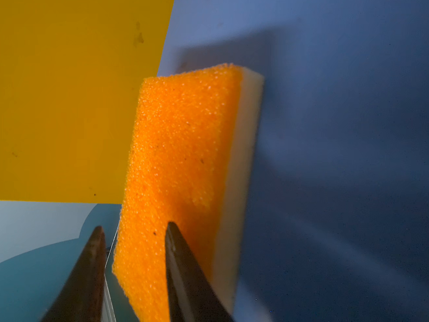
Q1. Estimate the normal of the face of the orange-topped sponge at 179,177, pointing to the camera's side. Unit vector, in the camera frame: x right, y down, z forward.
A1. (-0.62, -0.04, -0.78)

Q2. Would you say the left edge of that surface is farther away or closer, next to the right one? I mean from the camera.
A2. Farther away.

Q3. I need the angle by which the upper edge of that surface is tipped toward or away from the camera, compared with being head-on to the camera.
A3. Away by 1°.

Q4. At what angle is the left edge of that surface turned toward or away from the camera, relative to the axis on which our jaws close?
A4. Away by 59°.

